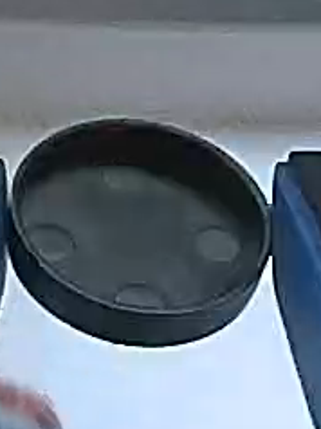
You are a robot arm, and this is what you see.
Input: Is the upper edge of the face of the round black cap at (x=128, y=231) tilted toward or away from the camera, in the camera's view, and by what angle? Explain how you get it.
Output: Normal (right, down, forward): x=0.11, y=-0.66, z=-0.75
Result: 41° away from the camera
